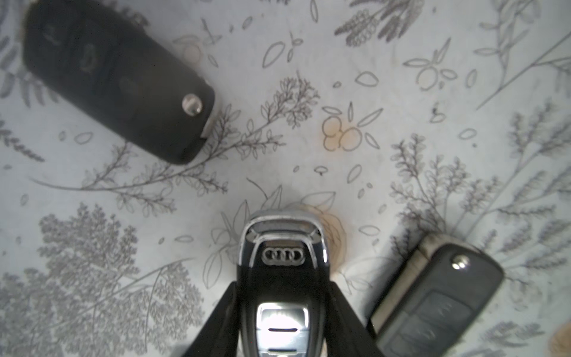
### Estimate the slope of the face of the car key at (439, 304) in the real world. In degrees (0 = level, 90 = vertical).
3 degrees

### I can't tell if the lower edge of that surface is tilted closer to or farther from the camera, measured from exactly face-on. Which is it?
farther from the camera

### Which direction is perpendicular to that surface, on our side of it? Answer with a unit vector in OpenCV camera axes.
(-0.04, 0.24, -0.97)

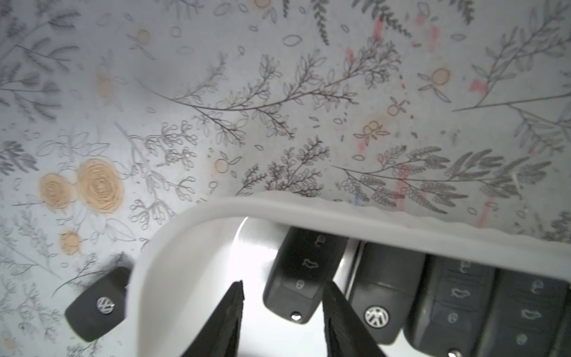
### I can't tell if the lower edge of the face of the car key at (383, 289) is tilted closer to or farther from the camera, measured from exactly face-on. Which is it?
farther from the camera

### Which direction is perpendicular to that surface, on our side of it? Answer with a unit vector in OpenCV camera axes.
(-0.11, 0.11, -0.99)

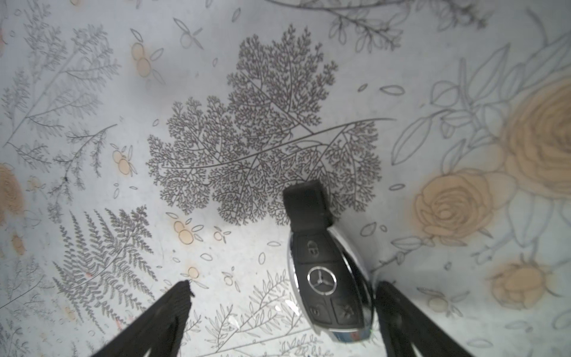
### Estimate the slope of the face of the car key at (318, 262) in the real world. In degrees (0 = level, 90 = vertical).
7 degrees

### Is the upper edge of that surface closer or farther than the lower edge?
closer

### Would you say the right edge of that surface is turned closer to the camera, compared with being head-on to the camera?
yes

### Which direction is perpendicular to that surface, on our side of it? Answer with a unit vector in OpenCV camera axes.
(-0.32, 0.11, -0.94)

